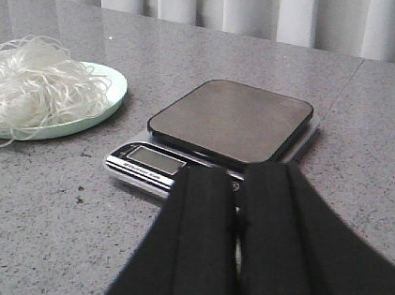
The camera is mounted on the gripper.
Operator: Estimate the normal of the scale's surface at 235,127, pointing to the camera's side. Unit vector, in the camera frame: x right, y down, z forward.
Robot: [0.00, -0.83, -0.55]
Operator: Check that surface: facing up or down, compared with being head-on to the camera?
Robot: up
